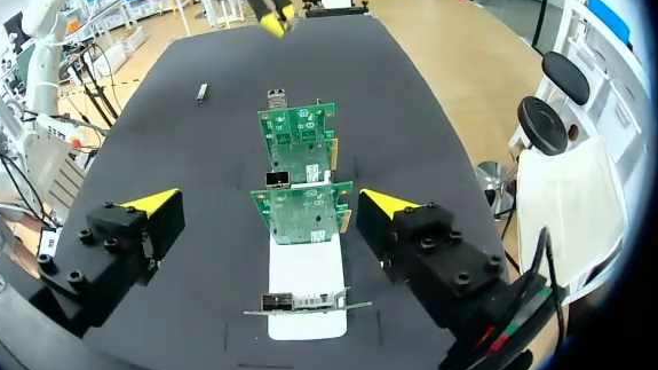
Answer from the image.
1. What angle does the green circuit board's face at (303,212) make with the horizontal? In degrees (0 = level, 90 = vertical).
89 degrees
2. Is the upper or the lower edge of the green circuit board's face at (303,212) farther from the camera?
the lower edge
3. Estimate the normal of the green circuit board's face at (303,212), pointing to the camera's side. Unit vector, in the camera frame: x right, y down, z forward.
[0.13, 0.86, -0.50]
